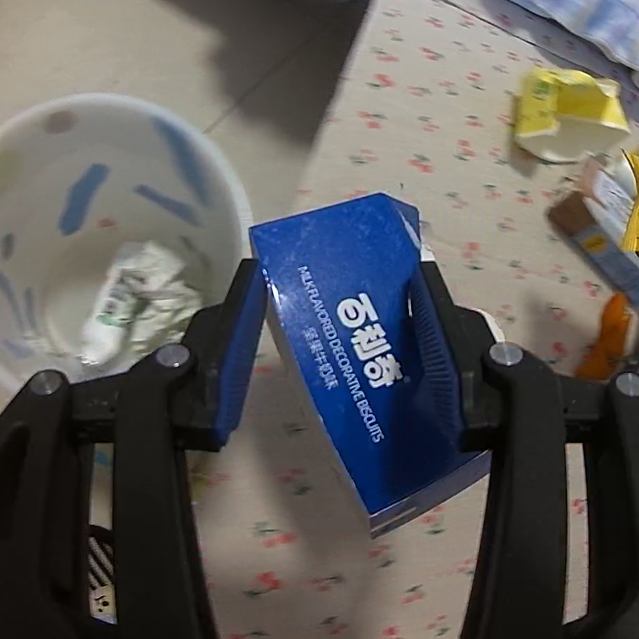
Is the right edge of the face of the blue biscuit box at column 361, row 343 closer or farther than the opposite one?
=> Farther
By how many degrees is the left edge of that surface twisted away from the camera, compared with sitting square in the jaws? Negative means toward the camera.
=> -7
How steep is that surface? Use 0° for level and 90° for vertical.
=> 11 degrees
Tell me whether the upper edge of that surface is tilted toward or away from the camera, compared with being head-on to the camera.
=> Away from the camera
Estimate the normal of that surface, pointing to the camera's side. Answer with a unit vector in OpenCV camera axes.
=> [0.10, -0.31, -0.95]
